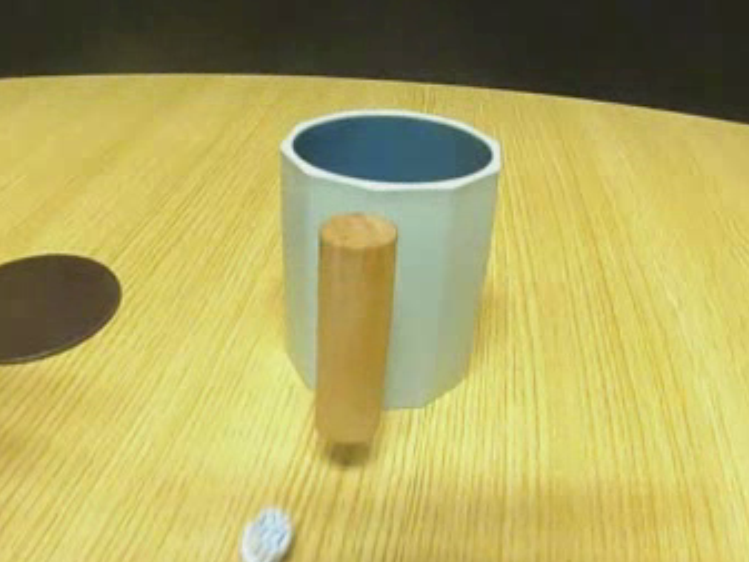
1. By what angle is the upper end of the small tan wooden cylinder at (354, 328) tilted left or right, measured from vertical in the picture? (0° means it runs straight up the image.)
4 deg right
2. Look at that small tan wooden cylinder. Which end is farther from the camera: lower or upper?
lower
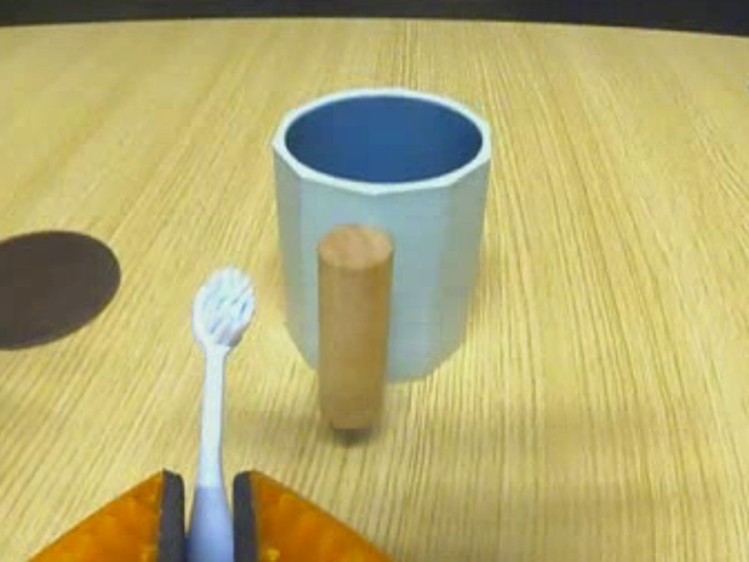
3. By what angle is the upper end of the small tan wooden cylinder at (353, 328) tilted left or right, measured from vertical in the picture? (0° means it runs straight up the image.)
1 deg right
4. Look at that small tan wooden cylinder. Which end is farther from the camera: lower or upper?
lower
